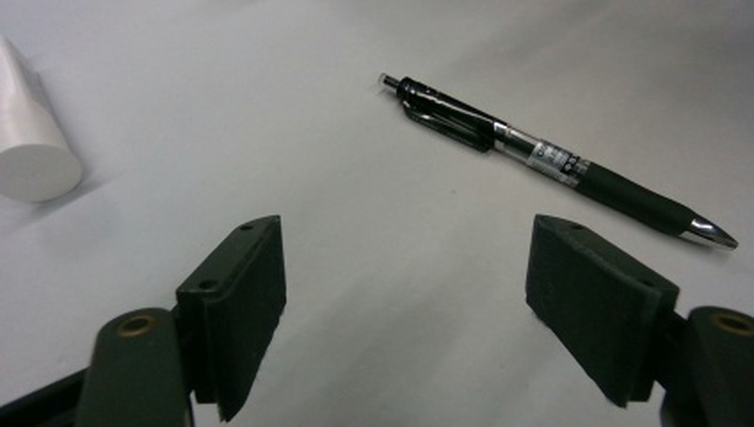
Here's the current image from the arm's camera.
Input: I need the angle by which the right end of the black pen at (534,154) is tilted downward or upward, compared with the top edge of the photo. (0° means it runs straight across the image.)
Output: Down by 24 deg
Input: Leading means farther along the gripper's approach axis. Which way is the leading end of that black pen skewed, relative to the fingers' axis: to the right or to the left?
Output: Left
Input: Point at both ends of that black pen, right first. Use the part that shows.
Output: (737,246) and (378,83)
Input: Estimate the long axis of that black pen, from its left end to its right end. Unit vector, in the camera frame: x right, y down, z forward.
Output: [0.82, 0.47, -0.31]
